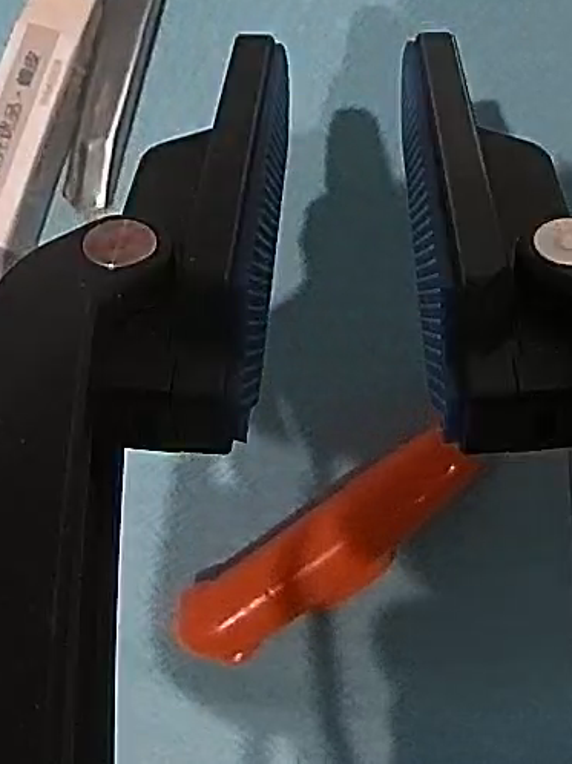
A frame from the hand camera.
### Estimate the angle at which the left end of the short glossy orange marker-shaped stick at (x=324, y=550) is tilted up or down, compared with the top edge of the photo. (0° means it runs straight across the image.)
35° down.

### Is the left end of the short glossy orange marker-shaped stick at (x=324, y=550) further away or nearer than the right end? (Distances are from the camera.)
Further away.

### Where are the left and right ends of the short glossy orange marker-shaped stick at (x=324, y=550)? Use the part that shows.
(x=179, y=644) and (x=462, y=445)

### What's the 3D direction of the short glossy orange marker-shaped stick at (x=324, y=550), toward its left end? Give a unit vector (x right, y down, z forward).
[-0.76, 0.63, 0.17]

